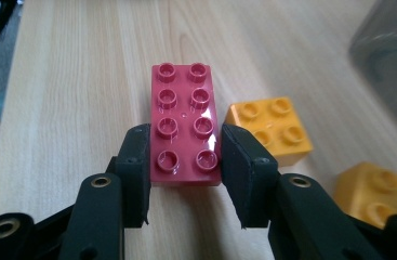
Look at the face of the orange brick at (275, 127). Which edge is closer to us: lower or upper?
the lower edge
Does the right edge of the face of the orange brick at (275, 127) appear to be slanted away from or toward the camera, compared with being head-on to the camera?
away from the camera
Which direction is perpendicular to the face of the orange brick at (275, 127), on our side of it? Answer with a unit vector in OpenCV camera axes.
(0.08, -0.47, -0.88)
